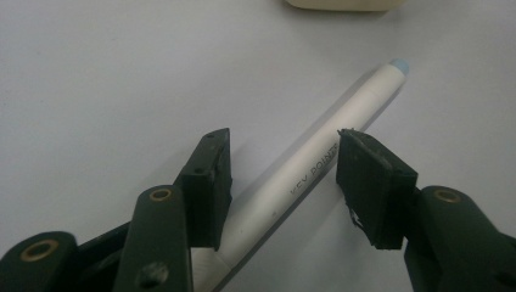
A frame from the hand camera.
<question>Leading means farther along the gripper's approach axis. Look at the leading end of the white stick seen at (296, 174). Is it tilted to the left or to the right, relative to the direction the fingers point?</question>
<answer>Right</answer>
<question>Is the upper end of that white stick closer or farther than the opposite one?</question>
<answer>Farther</answer>
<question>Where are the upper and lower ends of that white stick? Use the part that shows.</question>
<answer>(402, 60) and (192, 286)</answer>
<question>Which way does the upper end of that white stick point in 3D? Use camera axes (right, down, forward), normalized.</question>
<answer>(0.68, -0.64, 0.34)</answer>
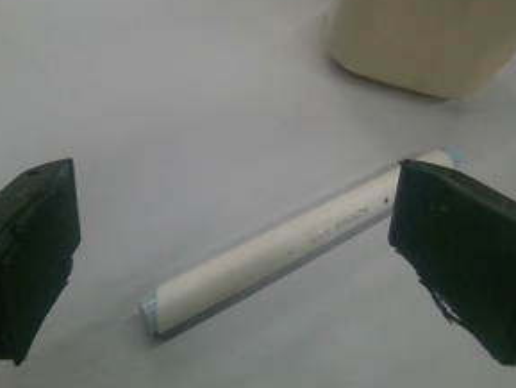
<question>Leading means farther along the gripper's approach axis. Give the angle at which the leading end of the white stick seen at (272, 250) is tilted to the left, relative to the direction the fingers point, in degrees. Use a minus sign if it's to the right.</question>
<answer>-62</answer>
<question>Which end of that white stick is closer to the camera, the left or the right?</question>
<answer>Left</answer>
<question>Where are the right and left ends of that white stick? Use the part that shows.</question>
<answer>(406, 179) and (145, 317)</answer>
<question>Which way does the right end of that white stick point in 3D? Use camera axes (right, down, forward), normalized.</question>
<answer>(0.79, -0.36, 0.50)</answer>
